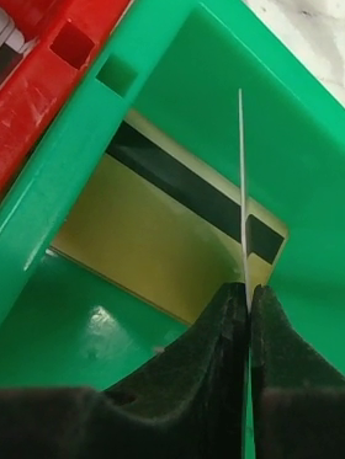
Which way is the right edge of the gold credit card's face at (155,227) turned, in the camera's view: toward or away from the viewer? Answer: away from the viewer
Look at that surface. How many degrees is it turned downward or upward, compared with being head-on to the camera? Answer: 2° downward
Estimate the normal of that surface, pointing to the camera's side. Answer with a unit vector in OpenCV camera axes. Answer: x=0.44, y=0.03, z=-0.90
